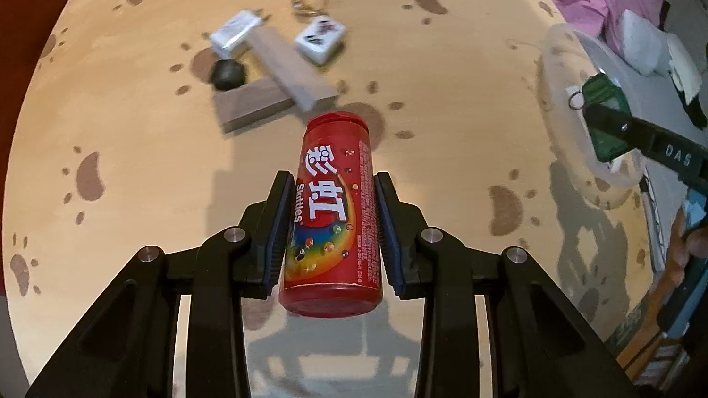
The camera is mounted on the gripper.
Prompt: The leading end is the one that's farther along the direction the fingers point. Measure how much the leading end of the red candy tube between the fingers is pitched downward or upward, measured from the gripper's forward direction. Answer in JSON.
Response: {"direction": "up", "degrees": 24}

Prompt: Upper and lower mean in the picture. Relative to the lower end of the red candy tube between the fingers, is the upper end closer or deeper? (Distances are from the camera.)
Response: Deeper

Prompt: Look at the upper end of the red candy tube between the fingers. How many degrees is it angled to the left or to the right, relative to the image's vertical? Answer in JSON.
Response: {"direction": "right", "degrees": 3}

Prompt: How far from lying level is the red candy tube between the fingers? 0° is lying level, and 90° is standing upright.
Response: 22 deg

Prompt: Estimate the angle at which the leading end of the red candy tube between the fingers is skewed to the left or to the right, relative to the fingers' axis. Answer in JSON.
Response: {"direction": "right", "degrees": 4}

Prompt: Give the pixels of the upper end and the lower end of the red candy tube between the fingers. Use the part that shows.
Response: column 339, row 111 and column 329, row 318

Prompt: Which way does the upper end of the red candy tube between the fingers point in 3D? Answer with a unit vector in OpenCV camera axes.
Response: (0.00, -0.84, 0.54)

